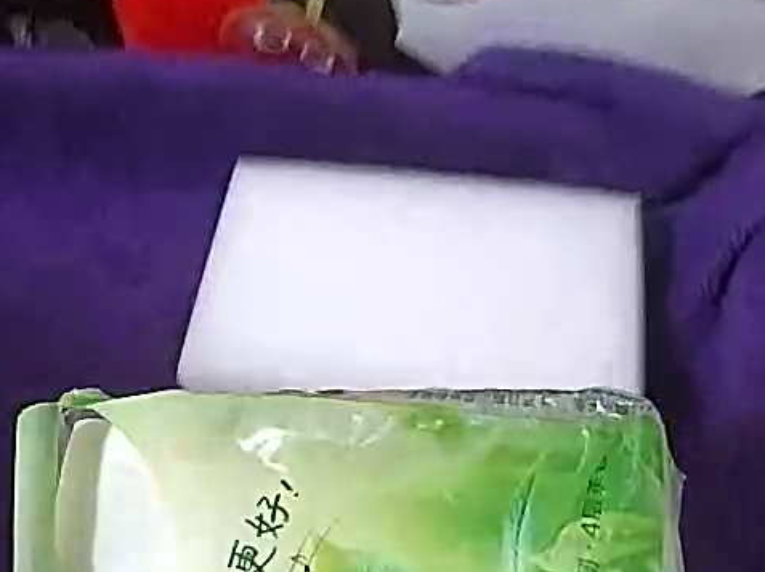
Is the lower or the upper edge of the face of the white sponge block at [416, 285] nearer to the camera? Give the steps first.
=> Normal (right, down, forward): x=-0.02, y=-0.55, z=-0.83
Result: Lower
